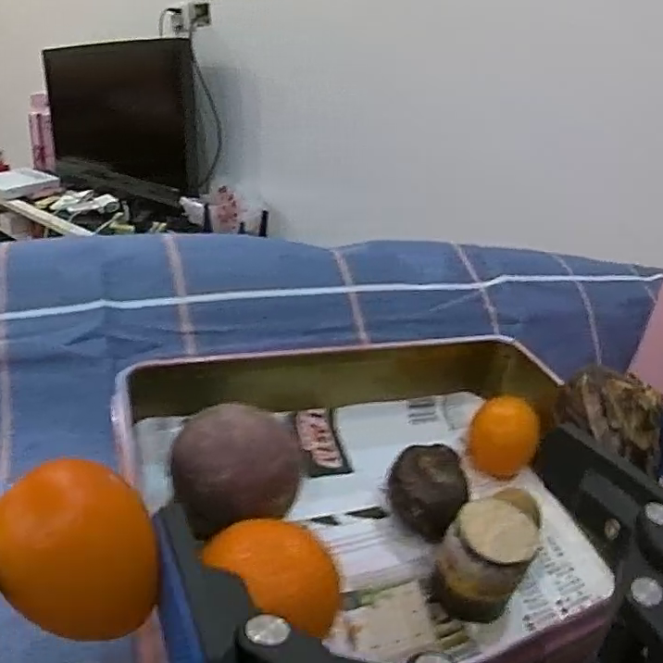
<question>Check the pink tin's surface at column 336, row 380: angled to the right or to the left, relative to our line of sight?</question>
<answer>to the right</answer>
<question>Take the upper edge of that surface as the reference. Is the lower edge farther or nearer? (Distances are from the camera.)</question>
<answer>farther</answer>
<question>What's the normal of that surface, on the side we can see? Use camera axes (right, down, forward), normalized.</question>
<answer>(0.38, 0.55, -0.74)</answer>
